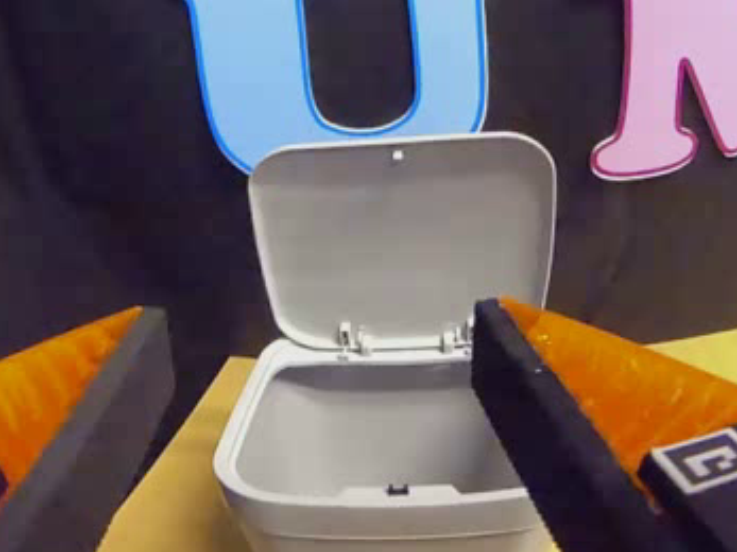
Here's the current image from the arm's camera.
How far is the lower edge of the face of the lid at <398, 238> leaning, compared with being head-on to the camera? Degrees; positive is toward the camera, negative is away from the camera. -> -35
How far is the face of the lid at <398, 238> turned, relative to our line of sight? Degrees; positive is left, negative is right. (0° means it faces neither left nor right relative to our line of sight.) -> 2
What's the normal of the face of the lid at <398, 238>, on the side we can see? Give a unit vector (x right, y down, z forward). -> x=-0.07, y=0.62, z=-0.79
